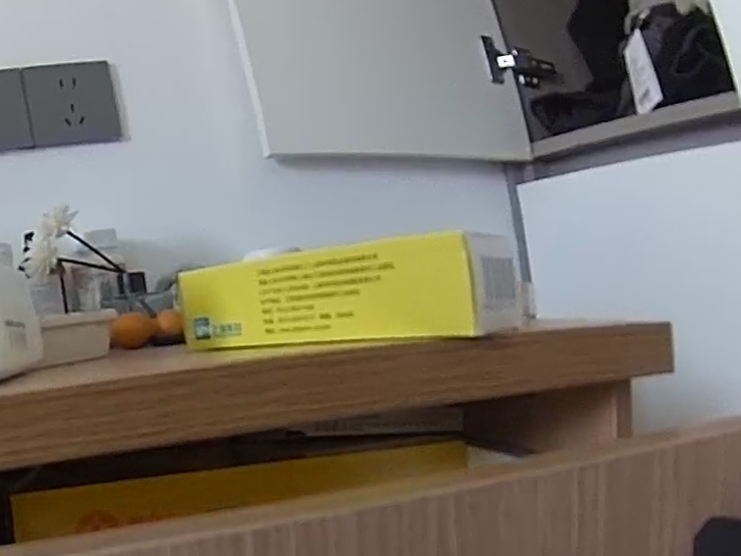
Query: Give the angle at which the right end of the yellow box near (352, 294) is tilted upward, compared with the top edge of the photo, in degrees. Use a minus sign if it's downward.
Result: 6
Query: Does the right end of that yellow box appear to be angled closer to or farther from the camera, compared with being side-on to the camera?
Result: Closer to the camera
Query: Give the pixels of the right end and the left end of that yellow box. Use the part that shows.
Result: (522, 280) and (180, 316)
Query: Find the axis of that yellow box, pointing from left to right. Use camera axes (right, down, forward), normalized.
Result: (0.85, -0.12, -0.52)
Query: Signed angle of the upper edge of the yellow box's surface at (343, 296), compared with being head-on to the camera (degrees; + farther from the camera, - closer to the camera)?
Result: -3
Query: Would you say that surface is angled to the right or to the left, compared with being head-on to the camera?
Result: To the left
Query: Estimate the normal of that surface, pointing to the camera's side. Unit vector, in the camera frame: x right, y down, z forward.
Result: (-0.52, 0.03, -0.85)
